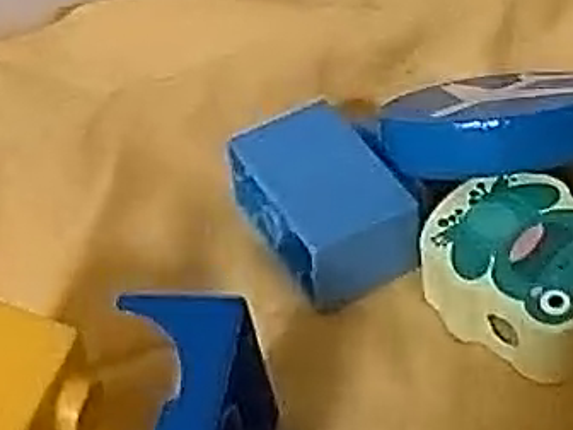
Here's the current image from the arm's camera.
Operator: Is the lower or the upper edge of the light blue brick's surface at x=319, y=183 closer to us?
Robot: Lower.
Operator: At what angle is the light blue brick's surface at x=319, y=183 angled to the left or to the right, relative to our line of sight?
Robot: 9 degrees left.
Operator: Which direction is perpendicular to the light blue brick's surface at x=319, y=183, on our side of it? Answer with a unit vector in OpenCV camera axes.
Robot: x=-0.14, y=-0.67, z=-0.73
